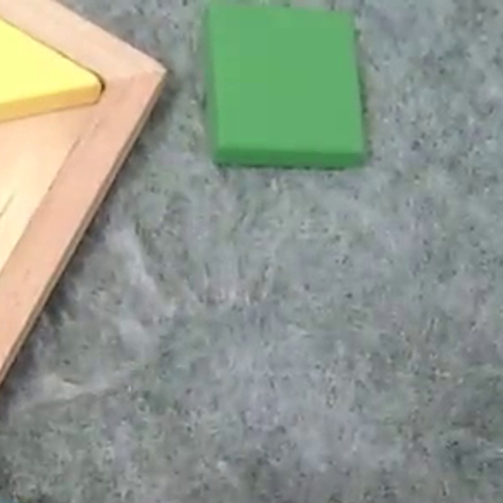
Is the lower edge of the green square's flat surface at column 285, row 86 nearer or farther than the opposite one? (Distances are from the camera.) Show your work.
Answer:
Normal (right, down, forward): x=0.25, y=-0.30, z=-0.92
Result: nearer
